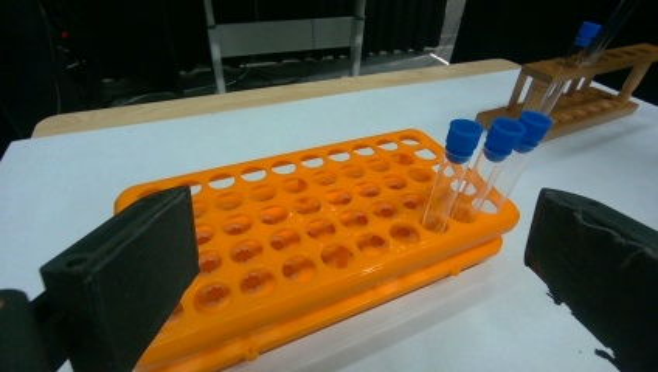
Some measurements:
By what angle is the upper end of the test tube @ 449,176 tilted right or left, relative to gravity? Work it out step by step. Ends: upper 468,119; lower 431,230
Axis, lower to upper (right, down, forward): (0.02, -0.75, -0.66)
Up: (0.05, -0.77, -0.63)
Result: 0°
